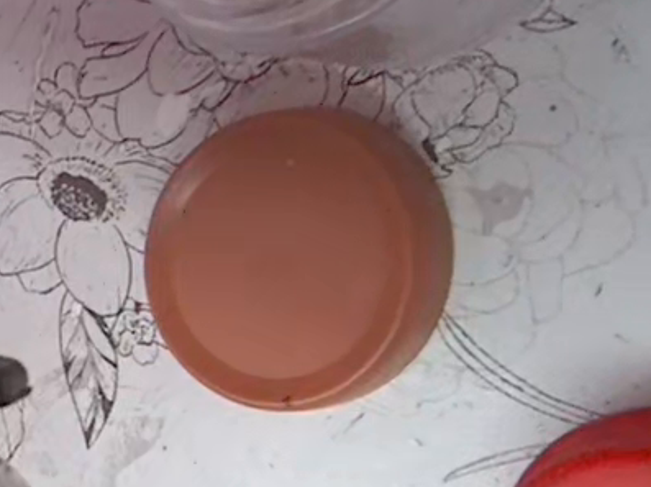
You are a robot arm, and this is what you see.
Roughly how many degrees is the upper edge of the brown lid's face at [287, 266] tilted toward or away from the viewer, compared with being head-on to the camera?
toward the viewer by 5°
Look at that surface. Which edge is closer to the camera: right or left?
the right edge
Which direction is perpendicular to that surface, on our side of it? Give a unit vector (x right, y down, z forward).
[-0.35, 0.06, -0.93]
